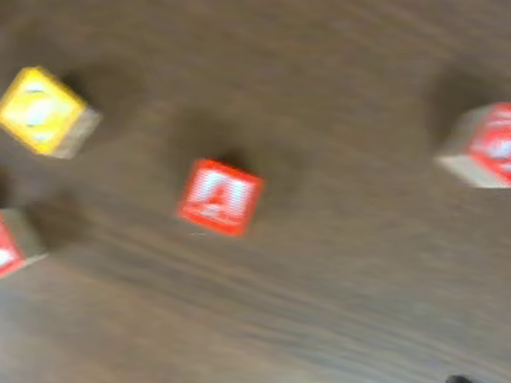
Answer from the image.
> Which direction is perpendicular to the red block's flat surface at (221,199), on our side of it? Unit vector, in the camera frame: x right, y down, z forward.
(0.06, -0.01, -1.00)
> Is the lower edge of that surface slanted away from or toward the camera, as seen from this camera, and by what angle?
0°.
